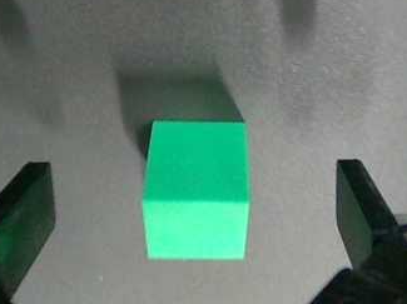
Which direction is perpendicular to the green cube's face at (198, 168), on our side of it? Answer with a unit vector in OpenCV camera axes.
(0.00, -0.55, -0.83)
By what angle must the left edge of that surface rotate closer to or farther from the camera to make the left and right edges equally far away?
turn it 1 degree closer to the camera
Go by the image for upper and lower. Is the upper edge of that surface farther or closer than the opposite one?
farther
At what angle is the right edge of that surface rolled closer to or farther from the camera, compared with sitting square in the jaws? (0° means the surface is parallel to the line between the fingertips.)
3 degrees farther from the camera
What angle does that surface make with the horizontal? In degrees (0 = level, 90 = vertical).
85 degrees
